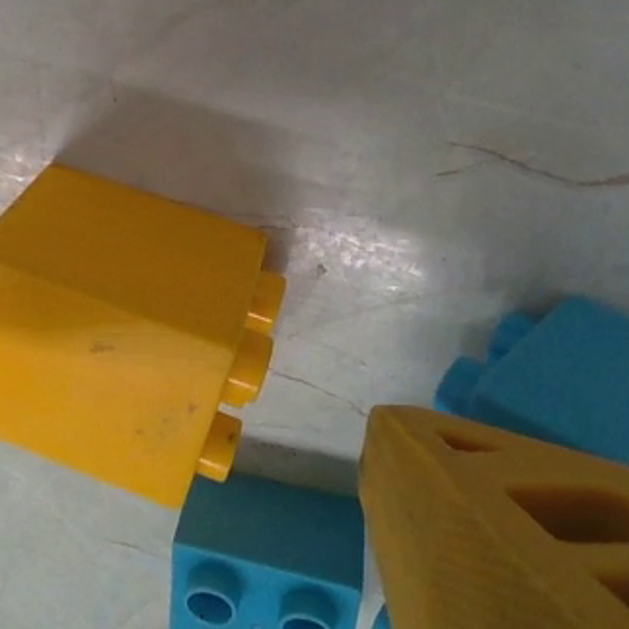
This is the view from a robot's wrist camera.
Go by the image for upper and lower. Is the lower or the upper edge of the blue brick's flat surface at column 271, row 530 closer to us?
lower
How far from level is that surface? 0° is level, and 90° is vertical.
88°
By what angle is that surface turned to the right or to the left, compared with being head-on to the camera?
7° right
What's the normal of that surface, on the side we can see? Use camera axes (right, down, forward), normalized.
(0.10, -0.80, -0.60)
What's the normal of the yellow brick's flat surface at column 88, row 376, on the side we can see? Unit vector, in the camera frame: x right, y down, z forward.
(-0.09, 0.54, -0.84)
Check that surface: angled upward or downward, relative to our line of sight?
down
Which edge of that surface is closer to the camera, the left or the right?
right
